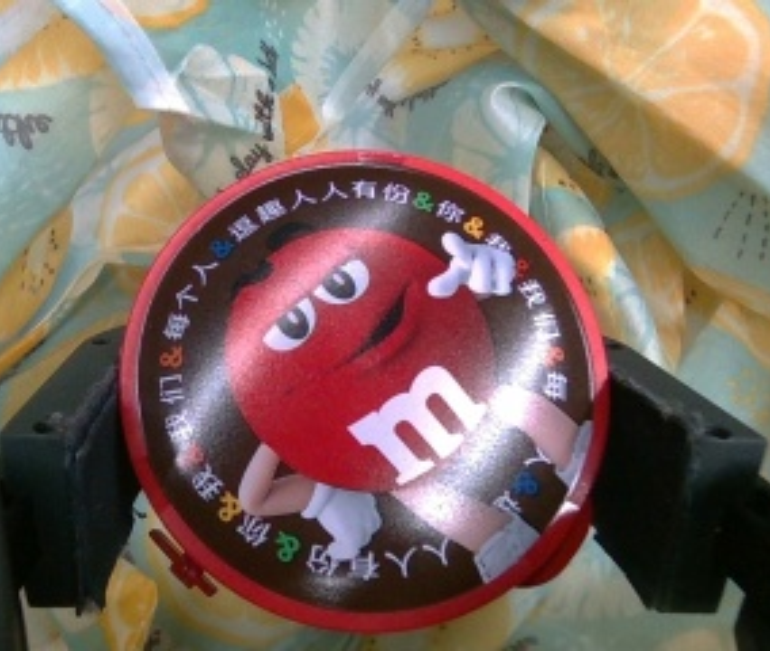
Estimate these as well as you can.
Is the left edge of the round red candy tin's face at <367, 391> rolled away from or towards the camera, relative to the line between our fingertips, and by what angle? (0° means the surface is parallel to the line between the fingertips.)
1 degree away
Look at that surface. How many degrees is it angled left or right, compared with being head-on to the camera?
6 degrees right
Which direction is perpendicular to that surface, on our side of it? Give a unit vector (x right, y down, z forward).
[0.13, -0.21, -0.97]
